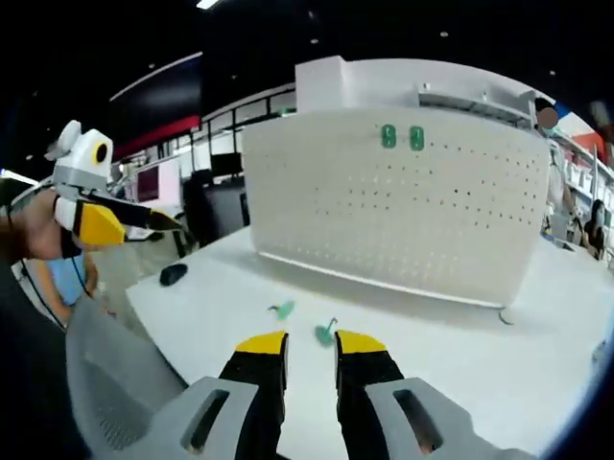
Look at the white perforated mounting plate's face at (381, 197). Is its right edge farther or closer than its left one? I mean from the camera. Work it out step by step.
Normal (right, down, forward): (-0.51, 0.33, -0.80)
Result: closer
